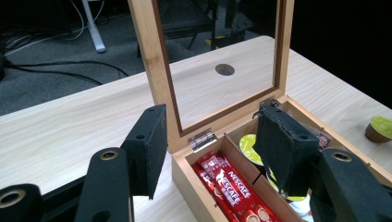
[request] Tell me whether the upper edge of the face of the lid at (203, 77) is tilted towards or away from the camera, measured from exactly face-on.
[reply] towards
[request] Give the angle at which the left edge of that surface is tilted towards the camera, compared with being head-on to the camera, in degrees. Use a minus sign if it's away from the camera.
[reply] 39
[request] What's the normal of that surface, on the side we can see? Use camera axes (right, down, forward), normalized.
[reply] (0.58, 0.37, -0.73)
